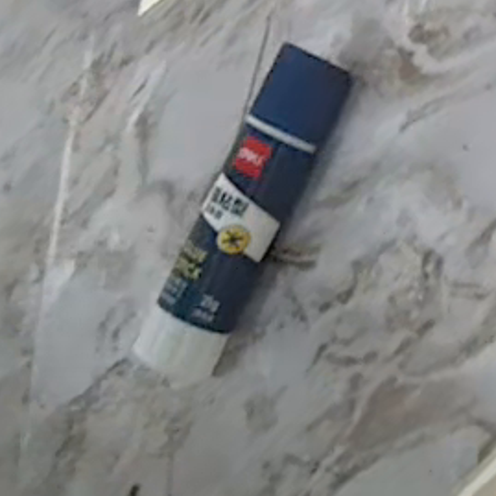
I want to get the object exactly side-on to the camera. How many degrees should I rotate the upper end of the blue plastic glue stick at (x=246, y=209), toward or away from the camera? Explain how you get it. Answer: Ends: upper (x=321, y=58); lower (x=165, y=375)
Axis, lower to upper (right, down, forward): x=0.43, y=-0.90, z=-0.13
Result: turn it away from the camera by 6°
